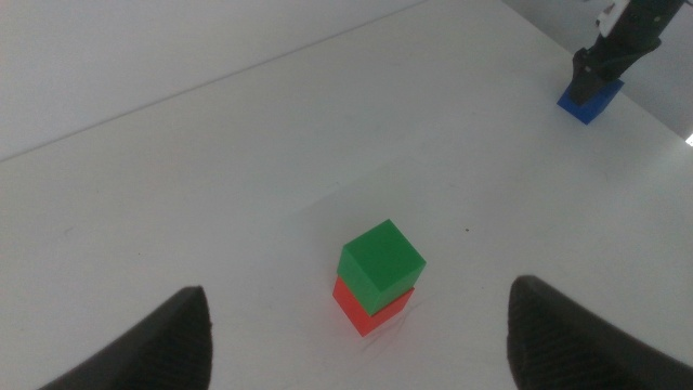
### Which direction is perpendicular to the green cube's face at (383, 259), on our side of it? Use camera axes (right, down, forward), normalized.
x=0.10, y=-0.51, z=-0.85

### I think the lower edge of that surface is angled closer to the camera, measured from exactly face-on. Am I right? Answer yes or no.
Yes.

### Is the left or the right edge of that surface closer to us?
The left edge.

